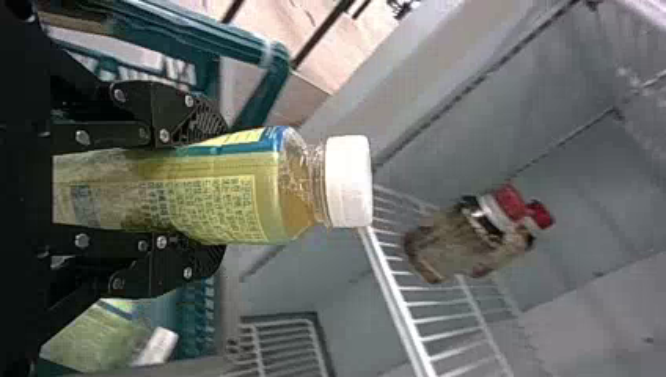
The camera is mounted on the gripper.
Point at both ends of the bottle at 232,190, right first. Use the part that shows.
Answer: 371,183 and 53,198
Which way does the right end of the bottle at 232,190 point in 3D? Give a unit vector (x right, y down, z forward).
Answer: (1.00, -0.05, -0.07)
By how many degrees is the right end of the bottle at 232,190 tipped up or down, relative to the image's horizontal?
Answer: up by 3°
